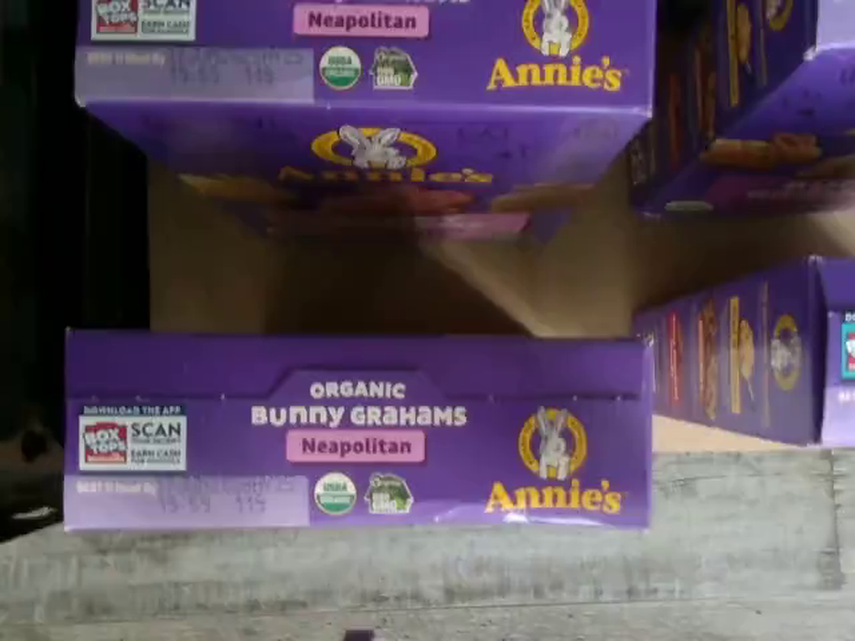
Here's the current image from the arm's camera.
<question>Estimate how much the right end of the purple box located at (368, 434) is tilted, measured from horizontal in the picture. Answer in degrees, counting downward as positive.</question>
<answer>1</answer>
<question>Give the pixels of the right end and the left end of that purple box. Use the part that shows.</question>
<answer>(654, 441) and (61, 427)</answer>
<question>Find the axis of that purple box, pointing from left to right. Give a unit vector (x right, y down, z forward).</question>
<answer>x=1.00, y=0.02, z=-0.03</answer>
